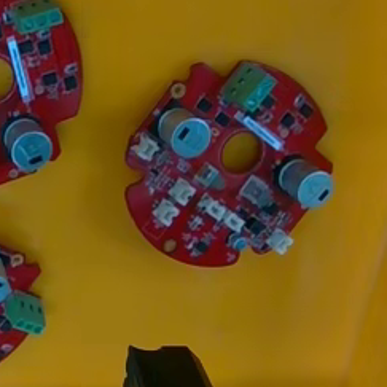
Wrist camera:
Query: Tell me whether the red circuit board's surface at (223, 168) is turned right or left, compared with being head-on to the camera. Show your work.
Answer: Normal (right, down, forward): (0.43, 0.39, -0.81)
Result: Right.
